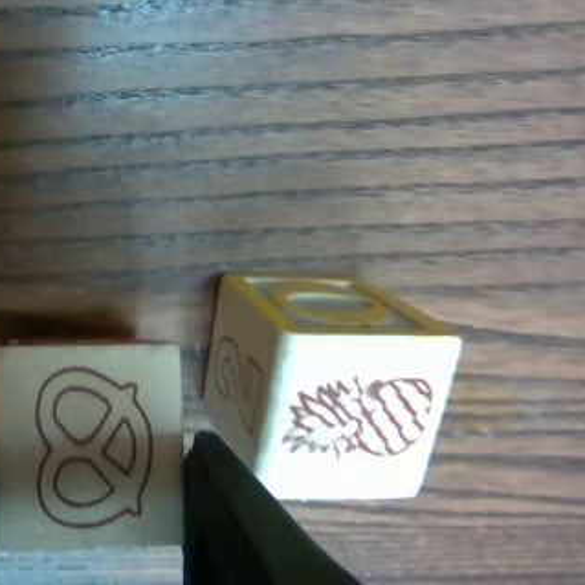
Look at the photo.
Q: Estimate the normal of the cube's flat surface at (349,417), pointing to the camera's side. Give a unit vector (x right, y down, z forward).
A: (0.41, 0.33, -0.85)
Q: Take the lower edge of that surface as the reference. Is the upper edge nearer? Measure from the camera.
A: yes
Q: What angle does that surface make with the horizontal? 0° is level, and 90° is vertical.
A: 1 degree
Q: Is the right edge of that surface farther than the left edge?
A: yes
